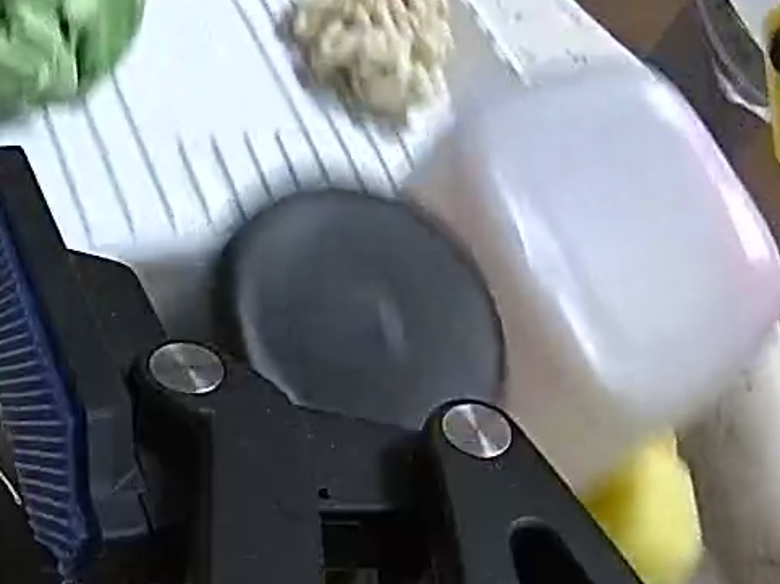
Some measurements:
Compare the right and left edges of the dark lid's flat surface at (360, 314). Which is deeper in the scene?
right
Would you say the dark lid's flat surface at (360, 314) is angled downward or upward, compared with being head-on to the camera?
up
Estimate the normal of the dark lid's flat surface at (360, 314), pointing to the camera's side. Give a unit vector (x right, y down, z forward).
(0.58, -0.46, -0.67)
